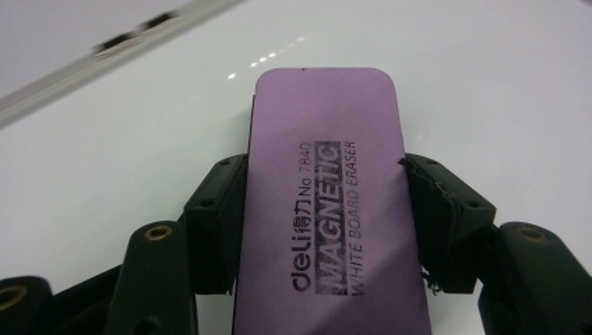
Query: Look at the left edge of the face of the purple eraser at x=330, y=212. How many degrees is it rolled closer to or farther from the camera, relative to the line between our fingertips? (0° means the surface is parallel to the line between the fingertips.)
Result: 0 degrees
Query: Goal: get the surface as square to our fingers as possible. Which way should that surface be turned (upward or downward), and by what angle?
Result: turn it 42 degrees down
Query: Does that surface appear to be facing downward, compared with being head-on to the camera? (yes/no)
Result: no
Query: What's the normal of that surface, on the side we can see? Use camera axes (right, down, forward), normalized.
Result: x=0.00, y=-0.42, z=-0.91
